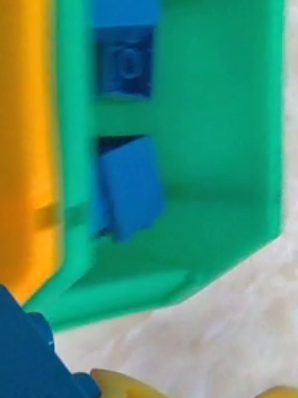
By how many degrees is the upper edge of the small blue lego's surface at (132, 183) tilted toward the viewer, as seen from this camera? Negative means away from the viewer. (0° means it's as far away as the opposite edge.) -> 4
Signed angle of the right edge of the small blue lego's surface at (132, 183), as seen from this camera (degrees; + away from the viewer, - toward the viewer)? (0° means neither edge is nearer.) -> 50
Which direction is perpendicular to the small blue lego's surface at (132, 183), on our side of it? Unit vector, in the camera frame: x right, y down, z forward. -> (0.78, 0.06, -0.63)
